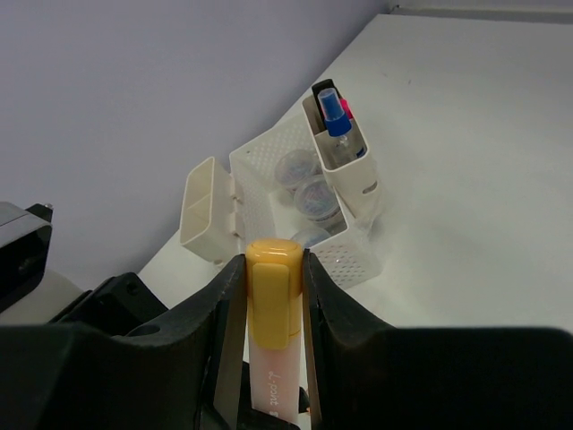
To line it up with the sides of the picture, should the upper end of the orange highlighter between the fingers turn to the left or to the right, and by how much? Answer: Turn it left by 1°
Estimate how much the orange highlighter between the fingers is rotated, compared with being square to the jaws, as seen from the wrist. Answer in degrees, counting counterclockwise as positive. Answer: -3
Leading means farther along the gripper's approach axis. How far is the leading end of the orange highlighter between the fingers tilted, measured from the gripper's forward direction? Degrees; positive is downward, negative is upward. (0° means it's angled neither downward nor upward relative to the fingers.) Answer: -67
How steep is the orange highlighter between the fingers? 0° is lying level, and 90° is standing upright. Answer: 50°
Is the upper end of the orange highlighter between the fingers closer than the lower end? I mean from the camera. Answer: Yes
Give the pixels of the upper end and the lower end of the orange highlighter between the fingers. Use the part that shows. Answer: (275,239) and (273,423)
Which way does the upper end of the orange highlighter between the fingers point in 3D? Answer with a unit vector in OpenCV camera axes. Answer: (0.03, -0.89, -0.45)
